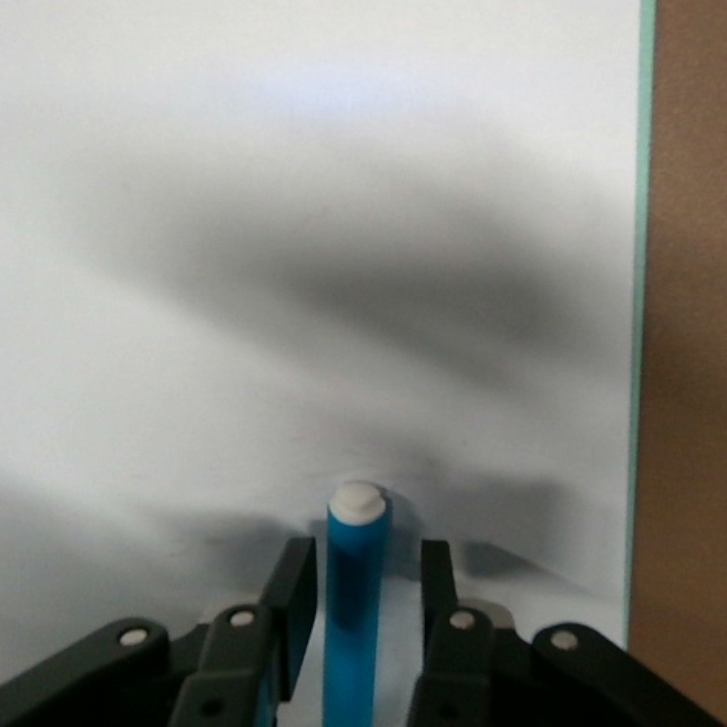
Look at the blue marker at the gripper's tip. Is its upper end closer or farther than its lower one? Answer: closer
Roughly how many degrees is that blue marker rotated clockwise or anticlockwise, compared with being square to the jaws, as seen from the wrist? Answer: clockwise by 3°
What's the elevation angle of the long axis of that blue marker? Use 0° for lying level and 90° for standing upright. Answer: 0°
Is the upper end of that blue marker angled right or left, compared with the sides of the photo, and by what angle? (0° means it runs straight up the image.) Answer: right by 1°
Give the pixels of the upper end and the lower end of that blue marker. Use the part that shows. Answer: (355, 482) and (351, 726)
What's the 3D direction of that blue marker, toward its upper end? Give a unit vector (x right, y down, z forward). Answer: x=0.02, y=-0.96, z=-0.27
